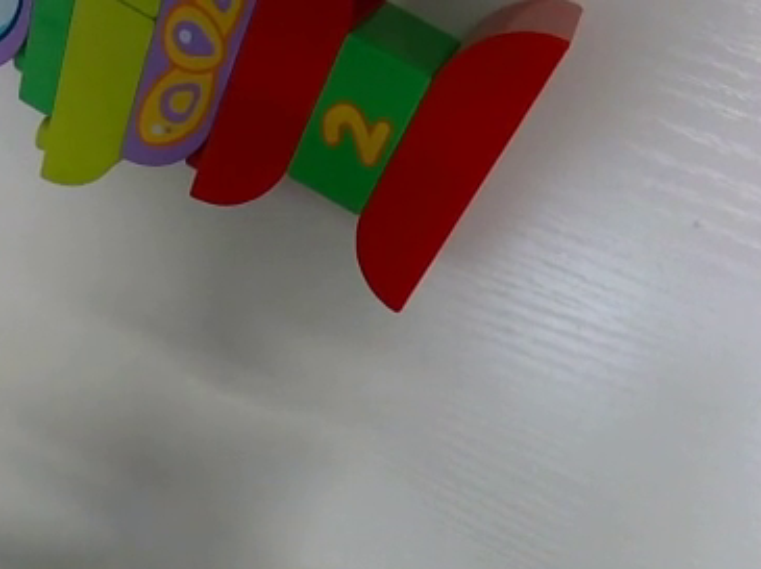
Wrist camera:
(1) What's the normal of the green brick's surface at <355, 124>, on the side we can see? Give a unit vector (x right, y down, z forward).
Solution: (-0.24, 0.42, -0.88)
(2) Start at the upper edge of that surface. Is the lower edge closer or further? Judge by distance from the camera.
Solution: further
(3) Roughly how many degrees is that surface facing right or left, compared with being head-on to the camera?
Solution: 16 degrees left
